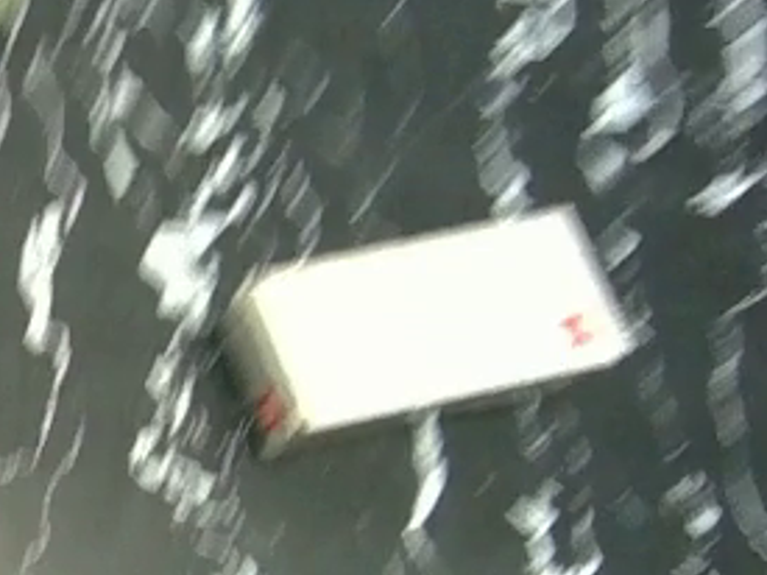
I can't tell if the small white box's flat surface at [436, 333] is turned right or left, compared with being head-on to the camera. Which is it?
Right.

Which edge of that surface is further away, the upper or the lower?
The upper edge.

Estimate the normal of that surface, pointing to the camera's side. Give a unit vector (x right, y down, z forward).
[0.48, -0.37, -0.80]

